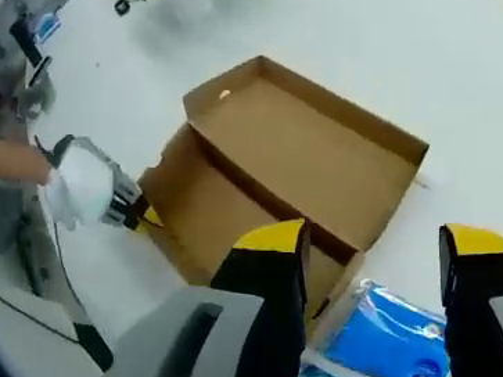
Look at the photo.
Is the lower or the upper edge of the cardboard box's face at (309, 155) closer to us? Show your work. Normal (right, down, forward): [-0.08, -0.56, -0.82]
Result: the lower edge
